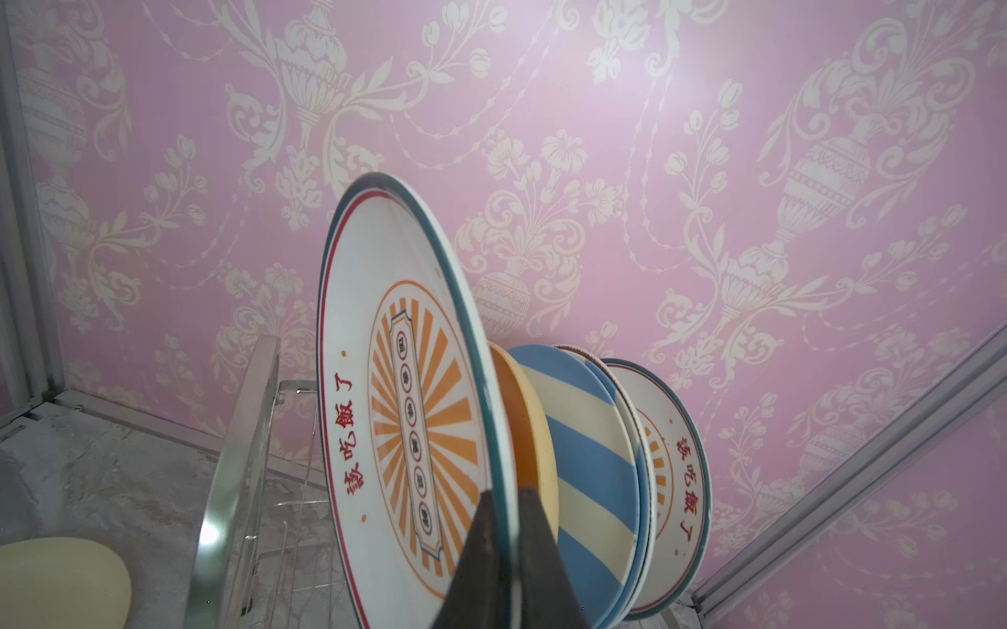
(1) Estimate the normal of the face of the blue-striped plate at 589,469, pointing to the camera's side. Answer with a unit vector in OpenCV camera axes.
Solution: x=-0.79, y=-0.20, z=-0.58
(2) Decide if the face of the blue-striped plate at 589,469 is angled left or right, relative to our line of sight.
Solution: Left
